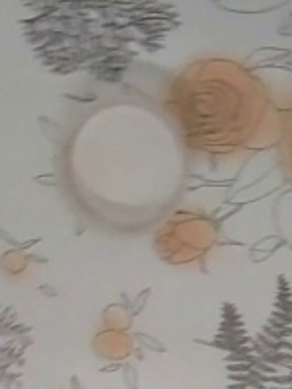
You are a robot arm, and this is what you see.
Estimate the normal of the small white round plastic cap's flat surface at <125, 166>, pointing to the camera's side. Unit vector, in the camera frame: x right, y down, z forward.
(-0.19, 0.16, -0.97)
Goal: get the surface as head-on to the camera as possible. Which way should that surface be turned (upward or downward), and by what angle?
turn it upward by 8°
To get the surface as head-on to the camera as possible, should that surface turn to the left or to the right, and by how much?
turn it to the right by 12°
